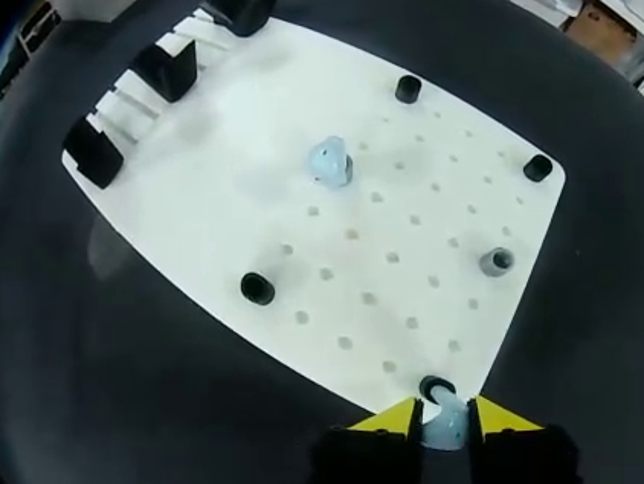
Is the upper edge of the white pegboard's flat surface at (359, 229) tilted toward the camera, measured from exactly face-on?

no

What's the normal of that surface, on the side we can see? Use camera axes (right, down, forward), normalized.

x=-0.07, y=-0.30, z=-0.95

